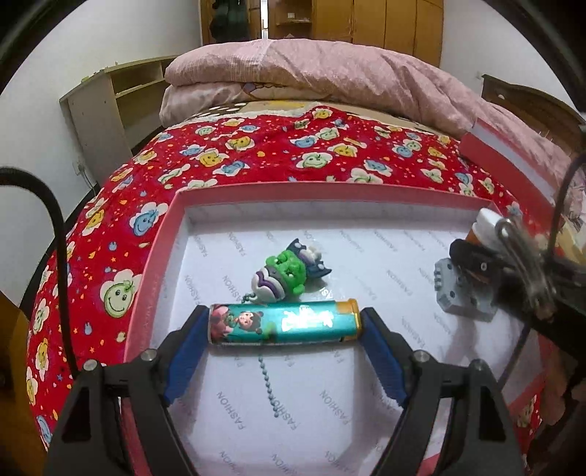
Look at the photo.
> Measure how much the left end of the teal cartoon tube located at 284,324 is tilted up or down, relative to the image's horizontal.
2 degrees down.
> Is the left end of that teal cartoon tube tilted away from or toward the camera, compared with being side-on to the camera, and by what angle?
3 degrees toward.
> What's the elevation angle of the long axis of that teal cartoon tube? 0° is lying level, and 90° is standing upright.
1 degree.
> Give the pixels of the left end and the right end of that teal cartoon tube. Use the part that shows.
208,324 and 360,318
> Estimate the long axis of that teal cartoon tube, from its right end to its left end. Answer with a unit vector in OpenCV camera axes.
(-1.00, 0.02, -0.09)
